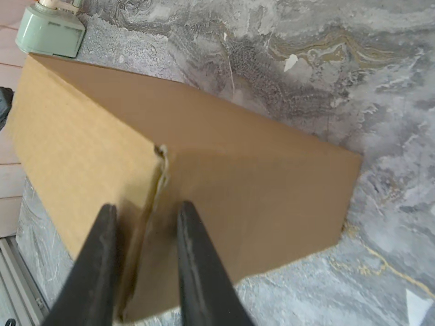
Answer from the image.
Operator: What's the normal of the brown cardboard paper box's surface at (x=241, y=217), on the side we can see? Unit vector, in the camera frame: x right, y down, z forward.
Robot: x=0.73, y=0.41, z=-0.55
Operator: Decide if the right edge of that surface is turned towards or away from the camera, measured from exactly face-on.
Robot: away from the camera
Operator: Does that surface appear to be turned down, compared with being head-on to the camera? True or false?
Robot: true
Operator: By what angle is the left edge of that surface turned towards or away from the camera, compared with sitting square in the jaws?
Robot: 35 degrees towards the camera
